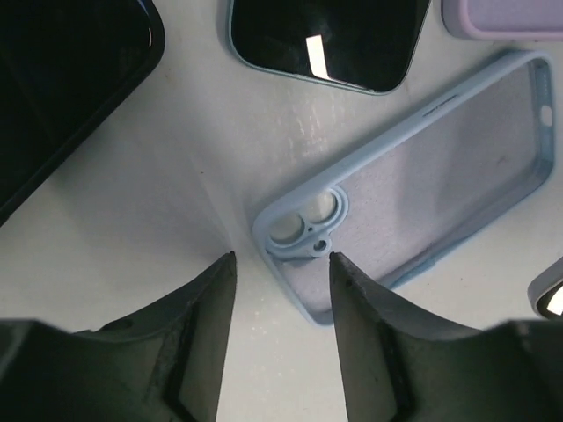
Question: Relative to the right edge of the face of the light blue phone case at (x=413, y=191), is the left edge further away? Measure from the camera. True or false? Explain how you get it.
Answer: Normal (right, down, forward): (0.28, 0.41, -0.87)
Result: false

